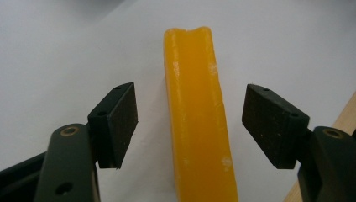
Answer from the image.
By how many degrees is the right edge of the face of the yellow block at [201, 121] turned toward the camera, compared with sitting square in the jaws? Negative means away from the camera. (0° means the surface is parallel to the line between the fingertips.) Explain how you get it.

Normal (right, down, forward): (0.06, -0.28, -0.96)
Line between the fingertips: (1.00, 0.00, 0.00)
Result: -4

